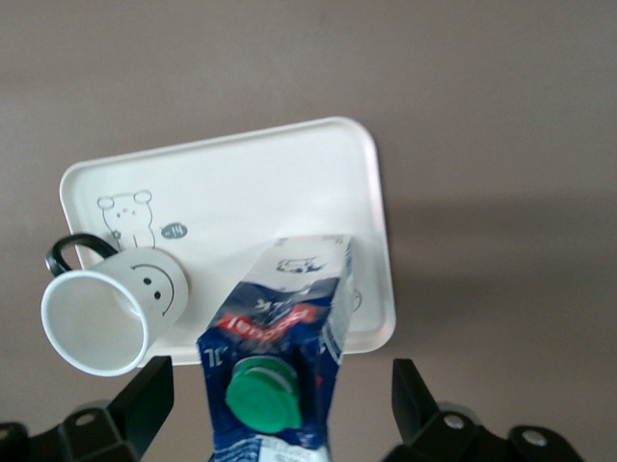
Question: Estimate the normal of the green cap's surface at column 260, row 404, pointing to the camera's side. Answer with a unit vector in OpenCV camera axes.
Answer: (-0.22, 0.23, -0.95)

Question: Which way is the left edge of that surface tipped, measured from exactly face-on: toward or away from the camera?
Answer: Away.

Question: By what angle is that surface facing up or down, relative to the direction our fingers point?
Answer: 7 deg down.

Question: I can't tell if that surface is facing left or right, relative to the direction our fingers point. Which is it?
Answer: Left.

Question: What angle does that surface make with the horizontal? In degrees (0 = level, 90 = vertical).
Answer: 4 deg.

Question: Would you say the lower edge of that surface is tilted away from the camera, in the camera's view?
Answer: Yes.

